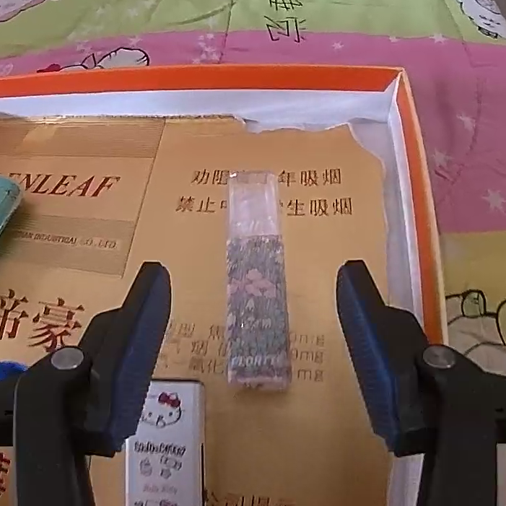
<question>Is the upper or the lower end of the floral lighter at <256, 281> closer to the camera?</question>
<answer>lower</answer>
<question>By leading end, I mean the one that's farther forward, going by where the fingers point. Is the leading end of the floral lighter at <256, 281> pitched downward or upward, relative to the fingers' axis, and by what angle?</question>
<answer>up by 36°</answer>
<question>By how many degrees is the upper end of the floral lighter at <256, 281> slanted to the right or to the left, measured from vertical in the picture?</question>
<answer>left by 1°</answer>
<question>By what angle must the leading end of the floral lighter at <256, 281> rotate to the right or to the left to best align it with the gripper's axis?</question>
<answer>turn it right by 2°</answer>
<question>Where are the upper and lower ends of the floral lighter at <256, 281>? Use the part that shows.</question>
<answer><253, 171> and <259, 391></answer>
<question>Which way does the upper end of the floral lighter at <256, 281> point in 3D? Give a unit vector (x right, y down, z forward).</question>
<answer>(-0.02, -0.89, 0.45)</answer>
